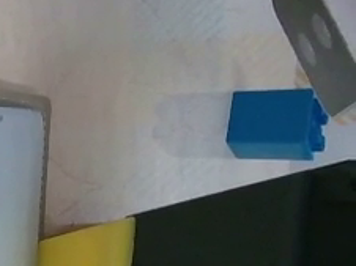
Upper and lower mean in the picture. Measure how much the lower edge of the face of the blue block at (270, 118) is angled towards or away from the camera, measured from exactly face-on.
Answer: 14 degrees towards.
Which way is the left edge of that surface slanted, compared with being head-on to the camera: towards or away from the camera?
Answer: Away.
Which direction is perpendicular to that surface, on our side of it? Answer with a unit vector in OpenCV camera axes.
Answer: x=-0.27, y=-0.22, z=-0.94
